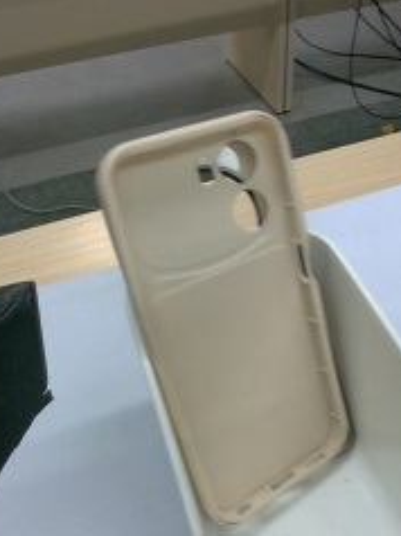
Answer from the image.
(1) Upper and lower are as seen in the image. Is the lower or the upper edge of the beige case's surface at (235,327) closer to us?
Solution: upper
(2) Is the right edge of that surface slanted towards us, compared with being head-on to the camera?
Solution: nope
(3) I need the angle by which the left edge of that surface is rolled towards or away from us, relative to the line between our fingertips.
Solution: 29° towards
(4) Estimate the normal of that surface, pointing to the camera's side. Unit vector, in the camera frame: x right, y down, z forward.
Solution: [0.43, 0.15, -0.89]
